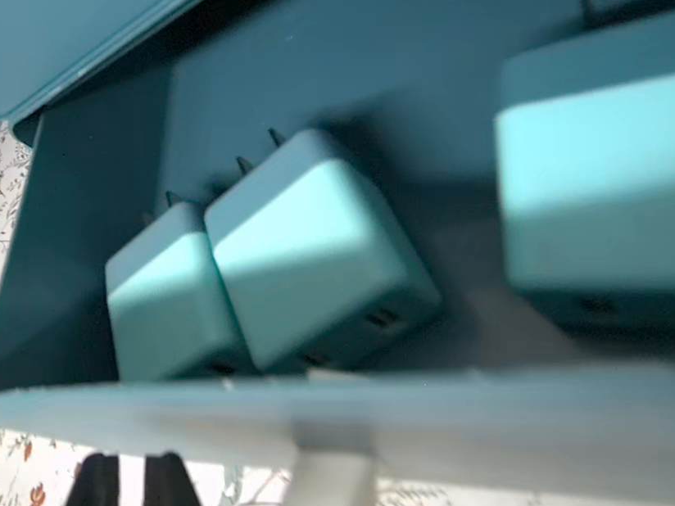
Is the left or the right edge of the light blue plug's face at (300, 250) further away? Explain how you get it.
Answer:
Normal (right, down, forward): x=-0.44, y=-0.15, z=-0.88
Result: Left
